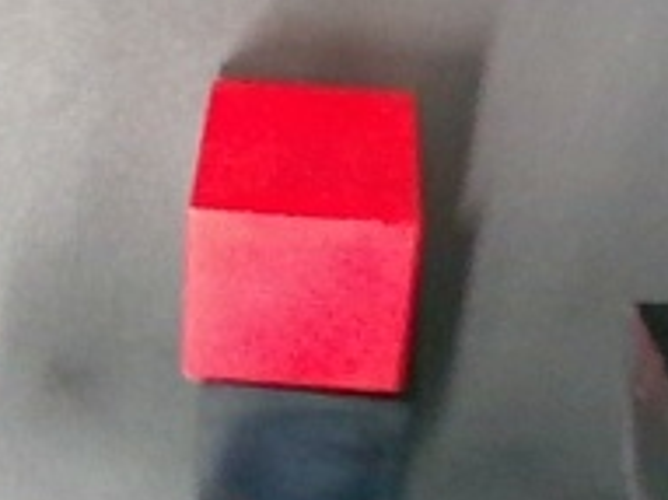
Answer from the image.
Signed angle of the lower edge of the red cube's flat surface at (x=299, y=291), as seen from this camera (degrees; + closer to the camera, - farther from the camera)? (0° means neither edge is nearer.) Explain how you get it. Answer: Normal (right, down, forward): [-0.09, 0.54, -0.84]
Result: -34
